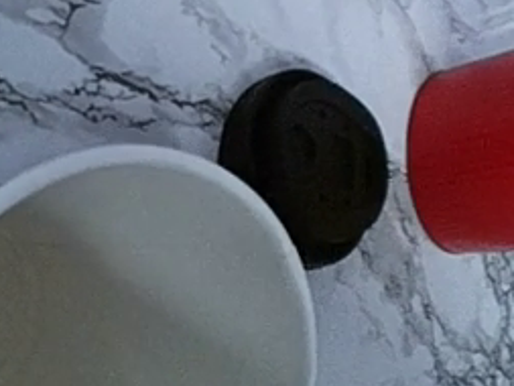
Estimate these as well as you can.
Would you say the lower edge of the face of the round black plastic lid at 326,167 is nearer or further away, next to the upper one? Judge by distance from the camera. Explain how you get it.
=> Normal (right, down, forward): x=0.61, y=-0.14, z=-0.78
Result: nearer
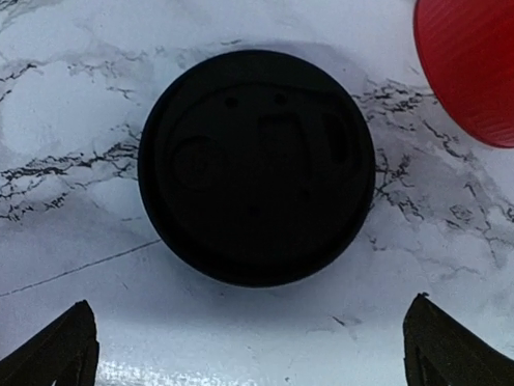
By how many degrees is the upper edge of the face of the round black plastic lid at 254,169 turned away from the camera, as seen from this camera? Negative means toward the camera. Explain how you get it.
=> Normal (right, down, forward): x=0.02, y=-0.06, z=-1.00
Result: 7
